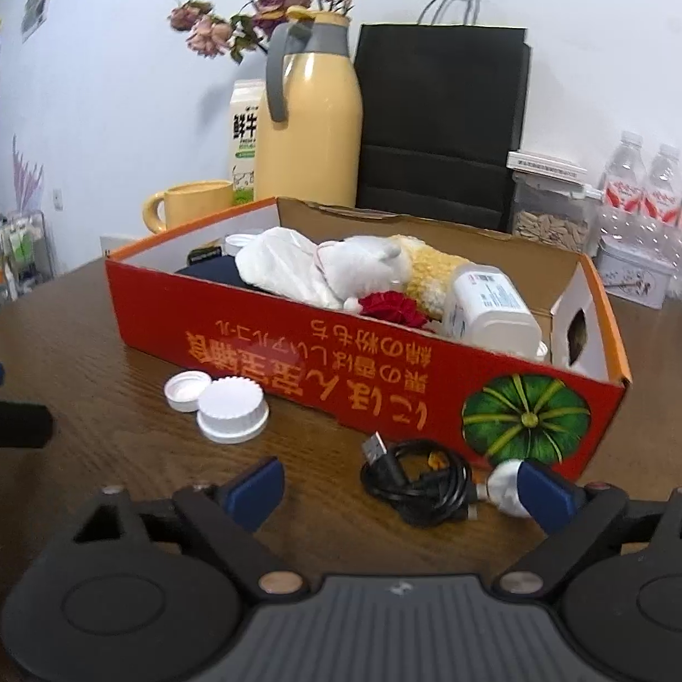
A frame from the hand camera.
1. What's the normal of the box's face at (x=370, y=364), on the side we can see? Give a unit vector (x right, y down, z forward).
x=-0.44, y=0.47, z=-0.76
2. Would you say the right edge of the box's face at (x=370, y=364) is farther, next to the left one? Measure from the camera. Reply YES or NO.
NO
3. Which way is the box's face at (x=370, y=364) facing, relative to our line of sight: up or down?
down
